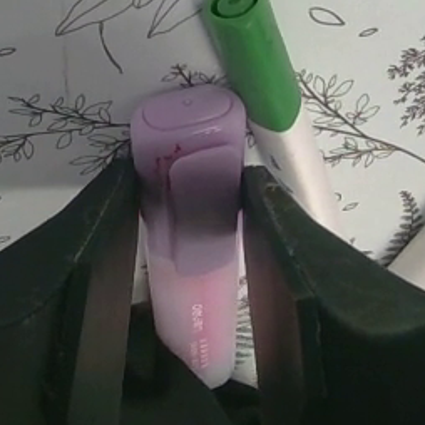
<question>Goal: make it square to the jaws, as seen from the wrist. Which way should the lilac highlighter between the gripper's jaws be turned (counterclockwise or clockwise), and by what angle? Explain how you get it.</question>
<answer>Ends: upper (184, 86); lower (199, 387)
Axis, lower to upper (right, down, forward): (-0.01, -0.65, -0.76)
Fingers: (-0.01, -0.87, 0.50)
Result: Turn it clockwise by 2 degrees.</answer>
